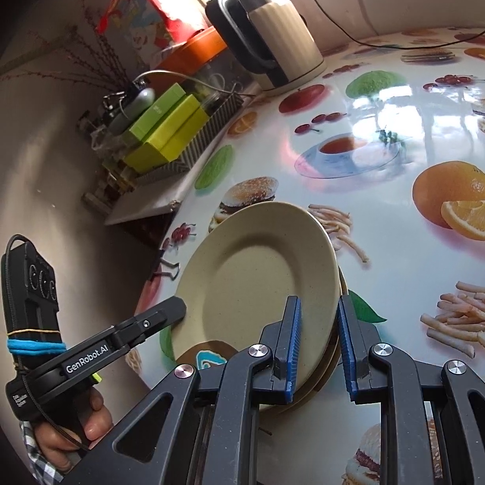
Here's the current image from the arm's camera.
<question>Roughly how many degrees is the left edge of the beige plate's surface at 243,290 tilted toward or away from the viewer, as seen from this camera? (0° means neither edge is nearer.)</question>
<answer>away from the viewer by 45 degrees</answer>
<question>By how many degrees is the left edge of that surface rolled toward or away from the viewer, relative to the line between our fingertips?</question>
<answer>away from the viewer by 28 degrees</answer>
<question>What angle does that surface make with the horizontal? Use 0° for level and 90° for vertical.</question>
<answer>7 degrees</answer>
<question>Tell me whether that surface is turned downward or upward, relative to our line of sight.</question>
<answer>upward</answer>
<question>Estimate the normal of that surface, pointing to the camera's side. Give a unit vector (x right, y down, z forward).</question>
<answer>(-0.69, -0.36, -0.63)</answer>
